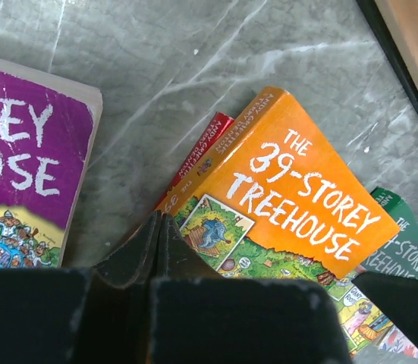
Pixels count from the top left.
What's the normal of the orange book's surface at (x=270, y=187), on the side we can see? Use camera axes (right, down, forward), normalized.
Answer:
[0.35, 0.38, -0.85]
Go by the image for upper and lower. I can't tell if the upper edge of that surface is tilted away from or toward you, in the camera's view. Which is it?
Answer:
Toward me
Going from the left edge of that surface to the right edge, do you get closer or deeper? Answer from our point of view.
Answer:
Deeper
